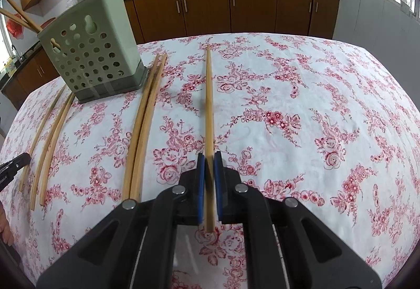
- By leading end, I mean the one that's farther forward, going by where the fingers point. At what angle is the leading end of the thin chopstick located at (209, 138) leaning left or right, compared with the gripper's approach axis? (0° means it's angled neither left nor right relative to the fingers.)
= 0°
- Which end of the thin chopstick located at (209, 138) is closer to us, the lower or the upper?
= lower
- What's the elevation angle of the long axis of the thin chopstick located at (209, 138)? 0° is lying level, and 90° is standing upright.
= 0°
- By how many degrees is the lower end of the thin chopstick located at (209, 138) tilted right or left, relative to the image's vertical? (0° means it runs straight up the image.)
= right by 1°
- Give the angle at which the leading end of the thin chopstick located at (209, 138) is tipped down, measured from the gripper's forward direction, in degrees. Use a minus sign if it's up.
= -36
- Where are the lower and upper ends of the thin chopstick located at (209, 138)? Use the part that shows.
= (210, 231) and (208, 45)
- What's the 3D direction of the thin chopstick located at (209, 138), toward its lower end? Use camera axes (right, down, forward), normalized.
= x=0.01, y=0.86, z=-0.51
